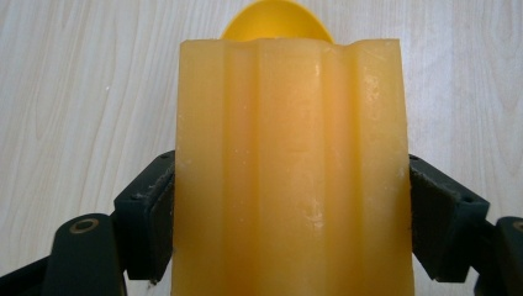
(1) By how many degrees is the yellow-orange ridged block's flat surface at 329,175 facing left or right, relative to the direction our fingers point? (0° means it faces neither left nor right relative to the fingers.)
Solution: 5° right
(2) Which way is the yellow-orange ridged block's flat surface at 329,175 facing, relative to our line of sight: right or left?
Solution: right
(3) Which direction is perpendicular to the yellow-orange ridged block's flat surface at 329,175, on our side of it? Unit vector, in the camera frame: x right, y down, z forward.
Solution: x=0.07, y=-0.08, z=-0.99
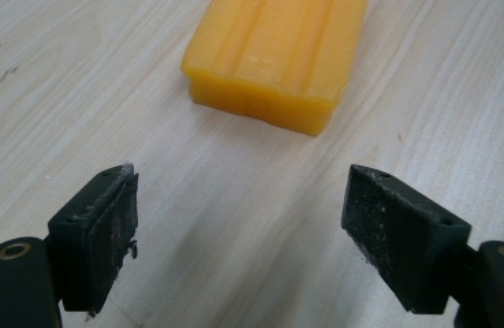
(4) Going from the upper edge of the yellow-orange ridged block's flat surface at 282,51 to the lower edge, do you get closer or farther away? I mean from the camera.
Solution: closer
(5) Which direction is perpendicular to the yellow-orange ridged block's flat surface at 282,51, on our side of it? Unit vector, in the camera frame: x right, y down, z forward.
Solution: x=0.04, y=-0.34, z=-0.94
